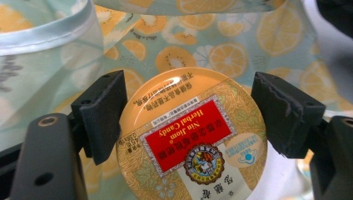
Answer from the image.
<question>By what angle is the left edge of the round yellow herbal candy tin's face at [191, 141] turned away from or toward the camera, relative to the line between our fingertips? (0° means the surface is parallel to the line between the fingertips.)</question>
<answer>away by 1 degree</answer>
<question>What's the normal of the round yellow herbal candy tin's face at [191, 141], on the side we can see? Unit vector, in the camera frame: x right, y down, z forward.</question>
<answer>x=-0.01, y=-0.10, z=-0.99</answer>
